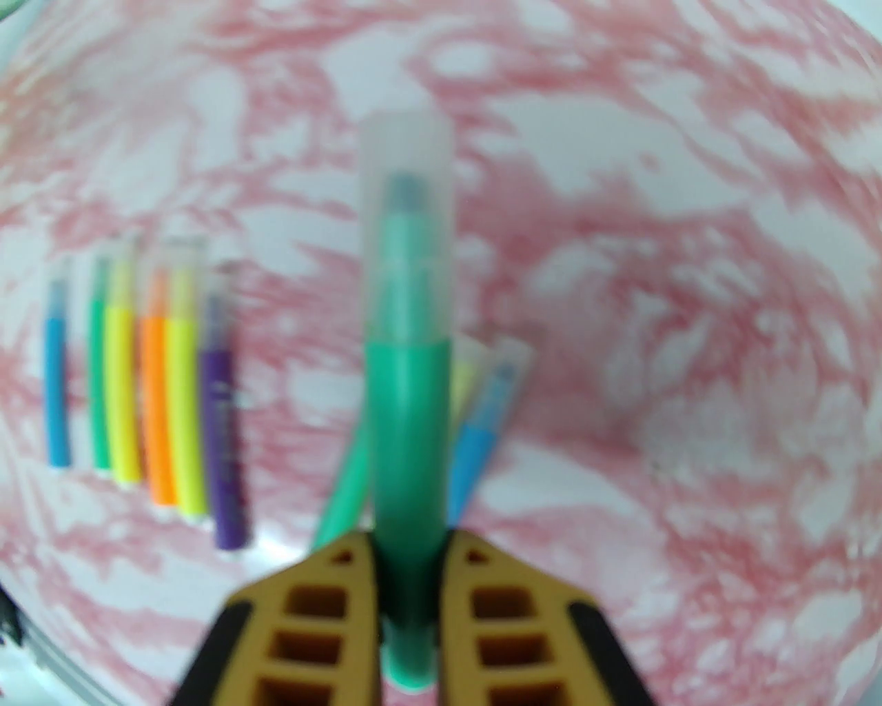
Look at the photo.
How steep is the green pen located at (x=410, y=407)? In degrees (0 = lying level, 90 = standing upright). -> 15°
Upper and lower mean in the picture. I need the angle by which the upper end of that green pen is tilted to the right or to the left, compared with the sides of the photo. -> right by 1°
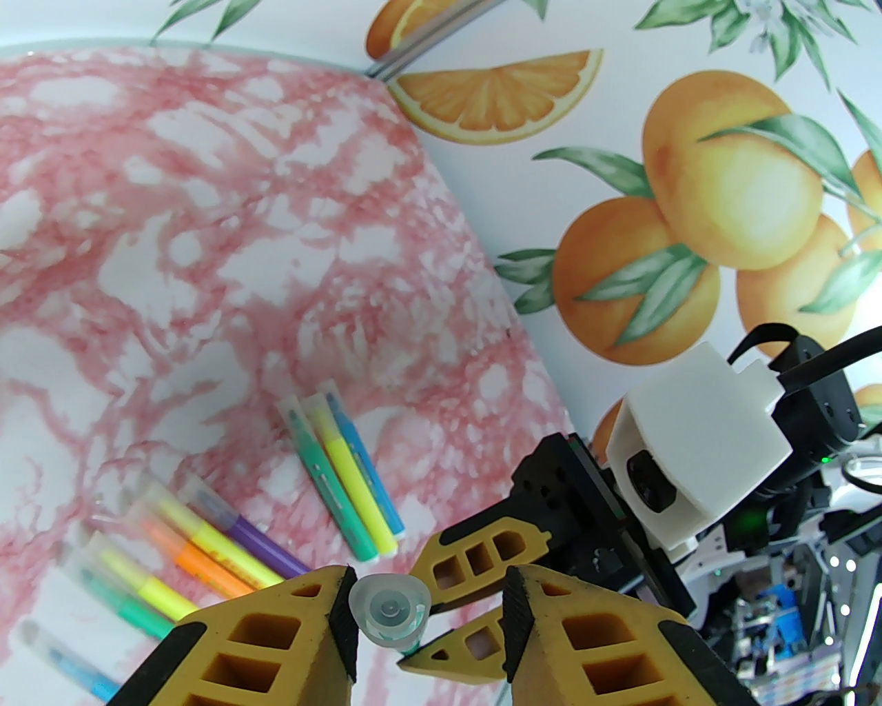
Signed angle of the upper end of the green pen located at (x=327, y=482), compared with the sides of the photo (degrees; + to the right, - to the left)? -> -28
